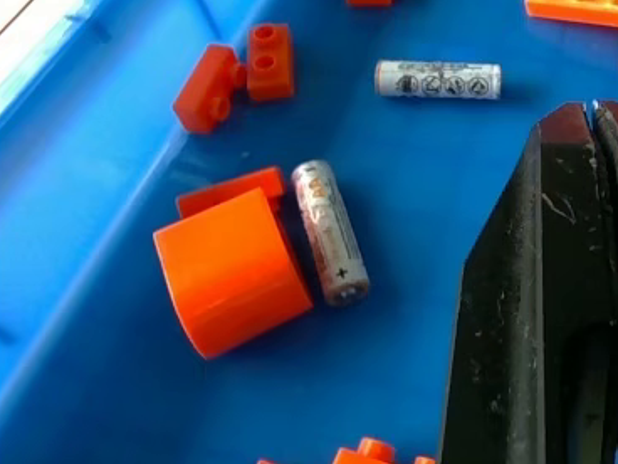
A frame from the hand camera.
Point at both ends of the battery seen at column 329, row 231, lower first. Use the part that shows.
column 352, row 302 and column 307, row 162
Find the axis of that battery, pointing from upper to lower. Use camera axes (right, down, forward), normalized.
(0.28, 0.86, -0.44)
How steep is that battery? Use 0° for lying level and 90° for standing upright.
4 deg.
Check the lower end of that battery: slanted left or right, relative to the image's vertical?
Right.
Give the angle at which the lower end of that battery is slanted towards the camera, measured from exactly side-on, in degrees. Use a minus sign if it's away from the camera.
26
